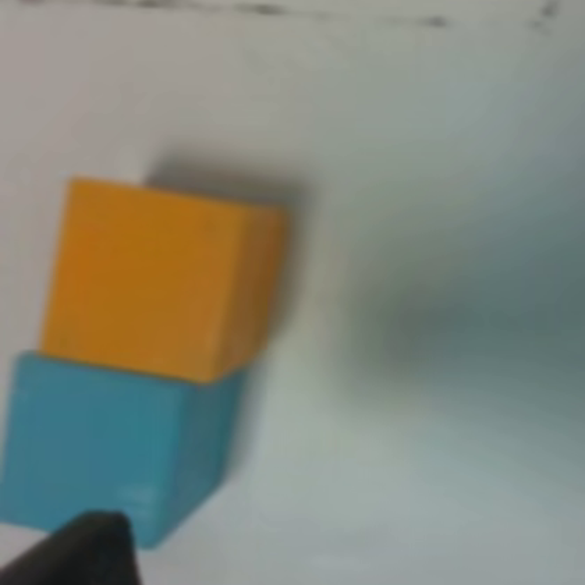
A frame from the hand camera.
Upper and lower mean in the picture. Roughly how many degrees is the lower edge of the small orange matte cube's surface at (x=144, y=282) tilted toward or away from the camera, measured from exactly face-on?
0°

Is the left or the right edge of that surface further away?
left

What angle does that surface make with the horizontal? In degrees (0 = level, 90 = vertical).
3°

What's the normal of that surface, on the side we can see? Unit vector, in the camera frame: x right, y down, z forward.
(-0.18, 0.01, -0.98)

